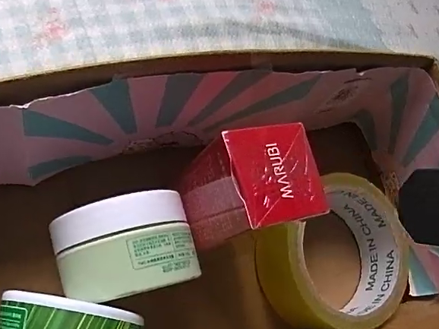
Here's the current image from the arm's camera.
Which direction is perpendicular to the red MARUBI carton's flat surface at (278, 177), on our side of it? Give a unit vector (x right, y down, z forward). x=0.32, y=-0.35, z=-0.88
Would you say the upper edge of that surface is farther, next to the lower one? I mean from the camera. yes
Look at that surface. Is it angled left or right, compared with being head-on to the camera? right
